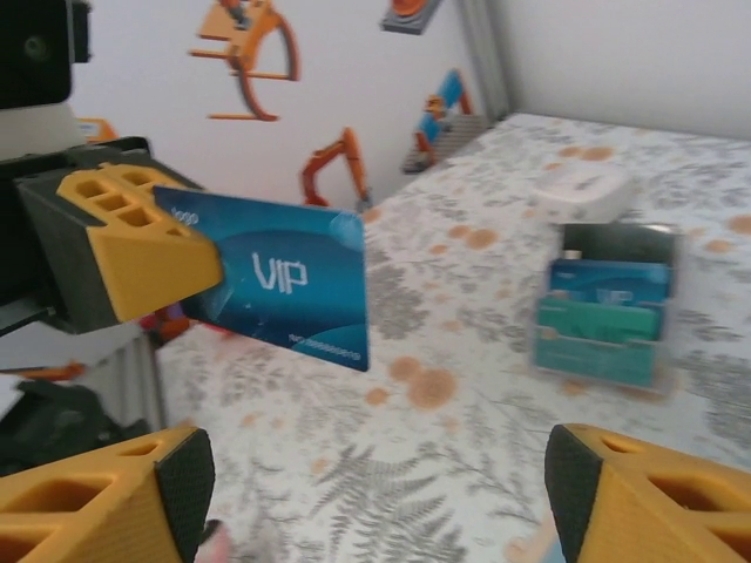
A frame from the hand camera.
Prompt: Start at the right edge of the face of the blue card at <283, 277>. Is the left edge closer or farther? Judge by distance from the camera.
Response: farther

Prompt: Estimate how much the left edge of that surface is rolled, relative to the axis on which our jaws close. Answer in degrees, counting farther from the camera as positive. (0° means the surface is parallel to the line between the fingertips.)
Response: 27

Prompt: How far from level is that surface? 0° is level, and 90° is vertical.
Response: 71°

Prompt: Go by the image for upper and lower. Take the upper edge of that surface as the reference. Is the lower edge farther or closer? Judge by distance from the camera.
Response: farther

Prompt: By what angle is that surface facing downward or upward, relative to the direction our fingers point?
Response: 0°

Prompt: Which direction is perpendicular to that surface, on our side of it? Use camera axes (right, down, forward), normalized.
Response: x=-0.45, y=0.40, z=-0.80

